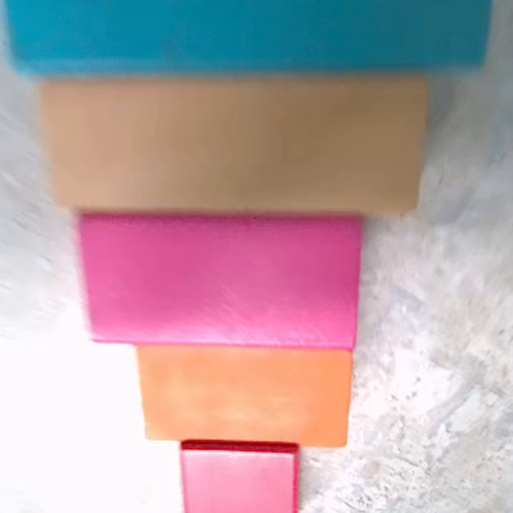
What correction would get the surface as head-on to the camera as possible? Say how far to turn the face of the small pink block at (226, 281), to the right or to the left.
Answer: Turn it 4° right.
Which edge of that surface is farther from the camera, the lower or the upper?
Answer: Lower.
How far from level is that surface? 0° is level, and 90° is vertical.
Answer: 2°.
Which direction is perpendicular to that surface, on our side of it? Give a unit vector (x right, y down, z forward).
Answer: (-0.01, 0.24, -0.97)
